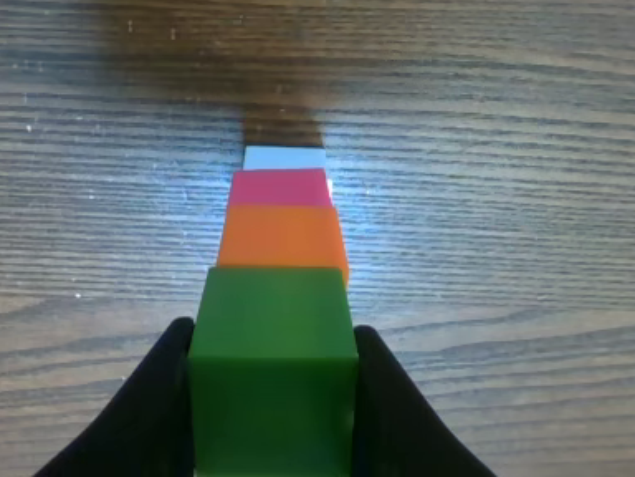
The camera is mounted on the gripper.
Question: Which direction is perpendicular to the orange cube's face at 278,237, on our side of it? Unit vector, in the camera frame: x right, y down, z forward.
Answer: (0.02, -0.86, -0.51)

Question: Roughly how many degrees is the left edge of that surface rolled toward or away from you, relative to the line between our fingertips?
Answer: 2° away from me.

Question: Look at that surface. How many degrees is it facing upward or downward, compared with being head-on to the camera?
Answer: 60° upward.

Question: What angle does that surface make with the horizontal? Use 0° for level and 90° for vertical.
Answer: 88°.

